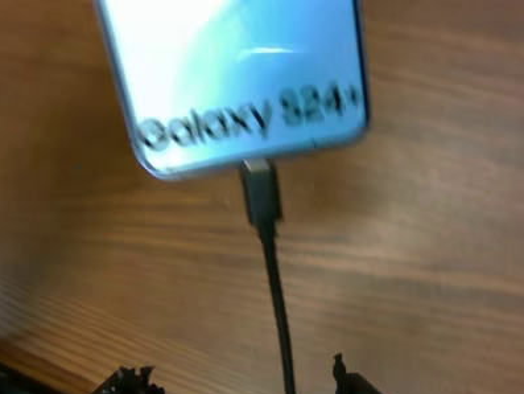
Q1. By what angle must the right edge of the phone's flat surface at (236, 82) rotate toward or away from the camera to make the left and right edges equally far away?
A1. Turn it 3 deg away from the camera

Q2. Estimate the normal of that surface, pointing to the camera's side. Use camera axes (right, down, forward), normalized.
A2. [0.01, 0.23, -0.97]

